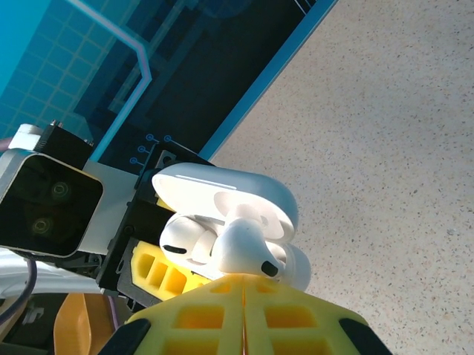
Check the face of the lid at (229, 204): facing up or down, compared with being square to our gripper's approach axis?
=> down
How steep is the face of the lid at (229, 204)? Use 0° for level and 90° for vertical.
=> 62 degrees
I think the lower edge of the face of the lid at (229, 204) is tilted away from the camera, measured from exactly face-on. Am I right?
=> yes
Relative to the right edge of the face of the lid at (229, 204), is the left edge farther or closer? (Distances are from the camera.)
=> farther
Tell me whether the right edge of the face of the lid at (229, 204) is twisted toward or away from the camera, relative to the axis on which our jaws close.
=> toward
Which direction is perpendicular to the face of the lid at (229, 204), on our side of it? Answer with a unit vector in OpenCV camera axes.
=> x=-0.45, y=0.66, z=-0.60
